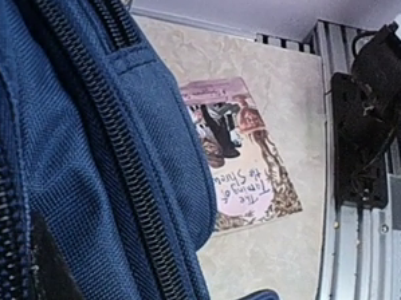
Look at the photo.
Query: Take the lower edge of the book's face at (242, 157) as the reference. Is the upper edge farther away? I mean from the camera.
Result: yes
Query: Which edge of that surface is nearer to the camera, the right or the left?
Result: the left edge
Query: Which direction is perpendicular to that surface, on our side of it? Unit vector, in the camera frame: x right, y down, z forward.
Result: (0.29, -0.57, -0.77)
